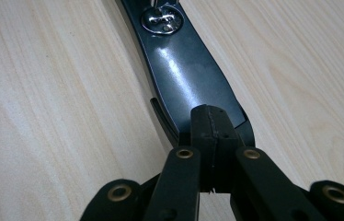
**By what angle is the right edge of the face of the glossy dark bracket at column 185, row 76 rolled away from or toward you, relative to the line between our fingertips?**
away from me by 13°

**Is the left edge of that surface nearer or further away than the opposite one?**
nearer

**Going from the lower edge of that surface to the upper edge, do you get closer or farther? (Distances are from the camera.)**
farther

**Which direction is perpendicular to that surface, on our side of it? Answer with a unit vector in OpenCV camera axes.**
x=0.15, y=-0.30, z=-0.94

